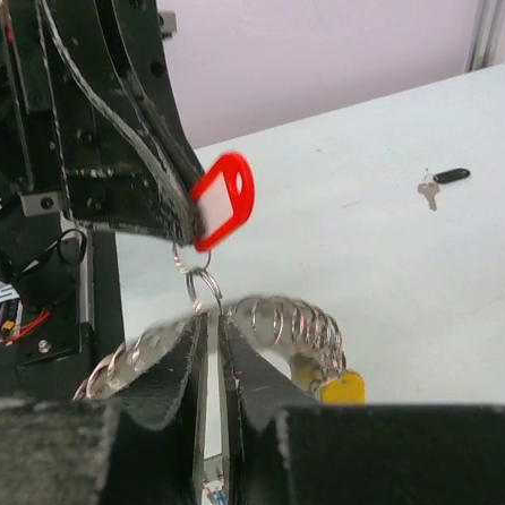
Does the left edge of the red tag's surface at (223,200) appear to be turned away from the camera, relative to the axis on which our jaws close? yes
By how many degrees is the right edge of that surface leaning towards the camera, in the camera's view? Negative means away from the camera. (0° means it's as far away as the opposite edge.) 61
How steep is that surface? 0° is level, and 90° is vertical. 69°
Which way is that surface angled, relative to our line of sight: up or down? down
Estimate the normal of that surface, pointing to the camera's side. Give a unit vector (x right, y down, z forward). [-0.84, 0.14, -0.52]
